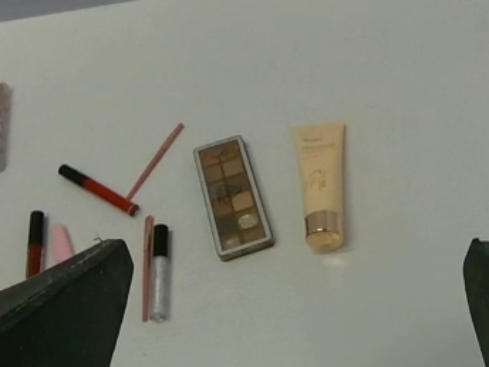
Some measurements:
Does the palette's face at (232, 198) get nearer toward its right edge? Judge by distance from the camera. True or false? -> True
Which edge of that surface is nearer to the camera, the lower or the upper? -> Lower
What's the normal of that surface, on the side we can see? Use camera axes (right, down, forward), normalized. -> [-0.20, -0.53, -0.82]
